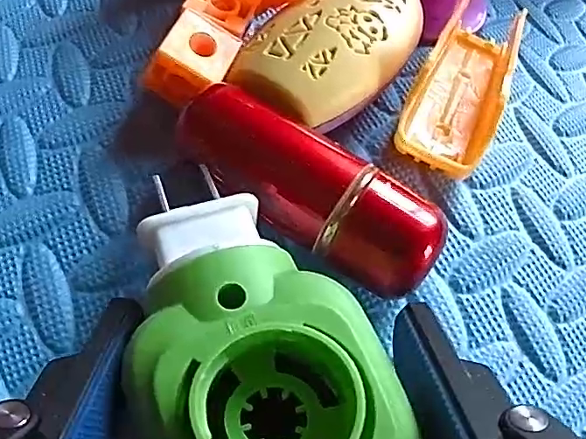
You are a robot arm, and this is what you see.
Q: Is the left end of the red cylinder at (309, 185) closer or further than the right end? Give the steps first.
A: Ends: left (191, 99); right (427, 272)
Axis, right to left (right, down, forward): [-0.78, -0.59, 0.21]
Result: Further
